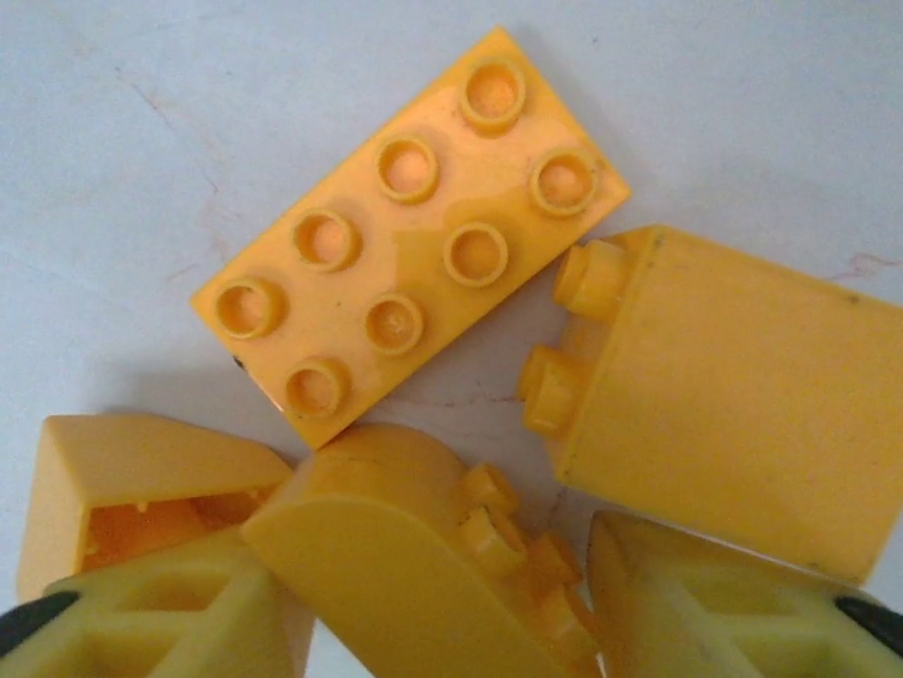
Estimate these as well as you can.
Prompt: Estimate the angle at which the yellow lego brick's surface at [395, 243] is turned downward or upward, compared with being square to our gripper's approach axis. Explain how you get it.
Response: Normal (right, down, forward): (-0.06, 0.11, -0.99)
Fingers: (0.01, -0.45, 0.89)
Result: 20° upward.

